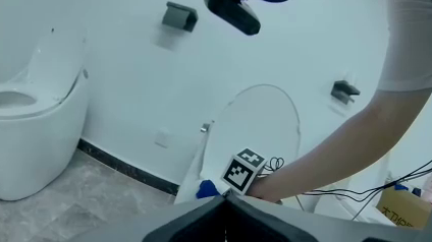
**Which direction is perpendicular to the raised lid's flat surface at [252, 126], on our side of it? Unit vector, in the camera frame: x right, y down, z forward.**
x=0.03, y=-0.08, z=-1.00

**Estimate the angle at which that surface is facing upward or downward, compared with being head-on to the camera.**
Up by 3 deg.

